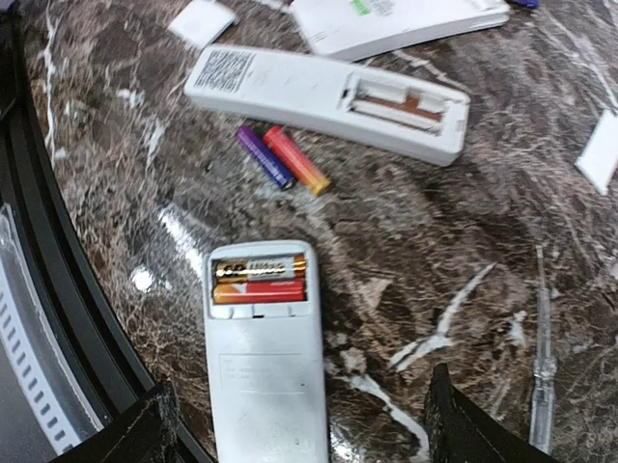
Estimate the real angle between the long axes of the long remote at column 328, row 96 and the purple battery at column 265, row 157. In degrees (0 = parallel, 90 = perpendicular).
33 degrees

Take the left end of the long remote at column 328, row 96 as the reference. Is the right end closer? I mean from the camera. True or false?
True

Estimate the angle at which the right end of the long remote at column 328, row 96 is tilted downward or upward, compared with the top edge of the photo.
14 degrees down

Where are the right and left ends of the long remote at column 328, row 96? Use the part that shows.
column 465, row 138 and column 187, row 70

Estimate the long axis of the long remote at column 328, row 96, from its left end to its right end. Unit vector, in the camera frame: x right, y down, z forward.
(0.95, 0.30, -0.11)

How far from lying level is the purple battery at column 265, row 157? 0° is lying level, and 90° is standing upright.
0 degrees

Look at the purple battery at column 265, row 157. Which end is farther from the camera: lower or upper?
Upper

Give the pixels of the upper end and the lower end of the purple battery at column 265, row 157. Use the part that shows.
column 239, row 128 and column 290, row 187

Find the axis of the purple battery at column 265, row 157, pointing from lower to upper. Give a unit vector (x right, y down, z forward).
(-0.62, -0.75, 0.21)

